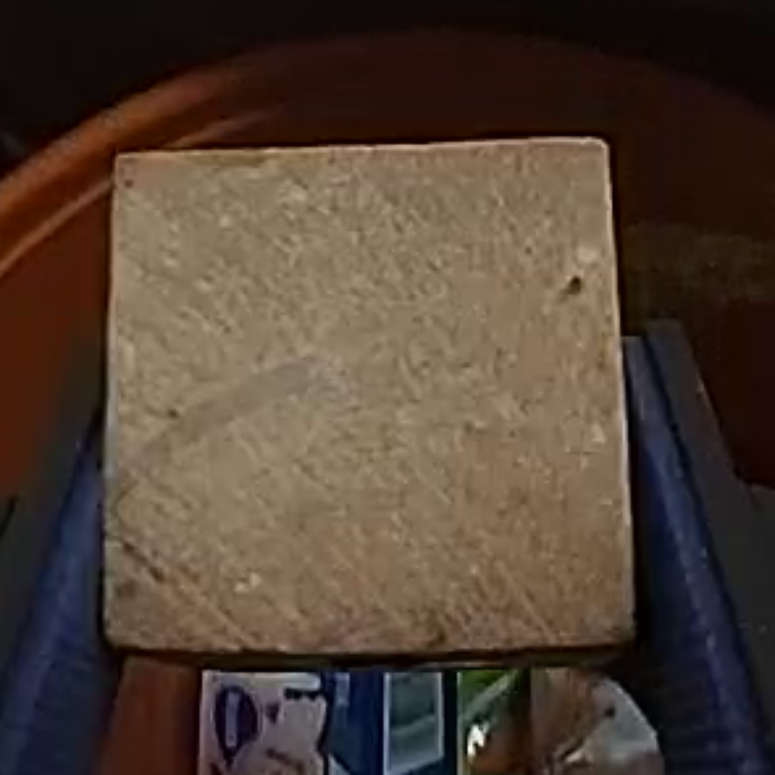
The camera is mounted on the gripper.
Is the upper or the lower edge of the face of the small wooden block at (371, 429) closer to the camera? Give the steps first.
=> Normal (right, down, forward): [-0.05, -0.25, -0.97]
Result: lower
